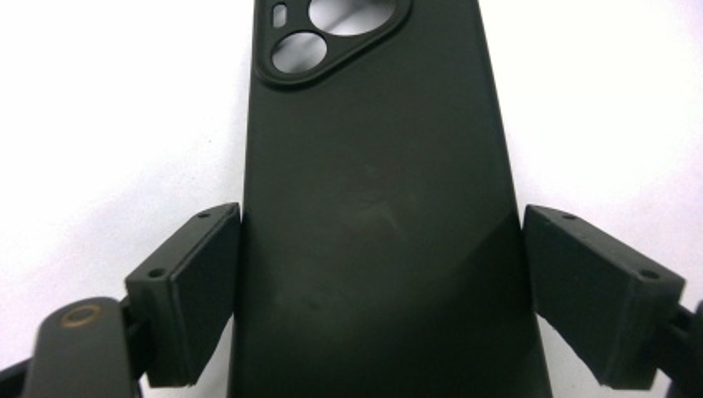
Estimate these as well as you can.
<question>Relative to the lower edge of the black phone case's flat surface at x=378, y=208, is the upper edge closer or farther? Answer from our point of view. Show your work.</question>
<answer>Normal (right, down, forward): x=-0.04, y=-0.31, z=-0.95
Result: Farther.</answer>
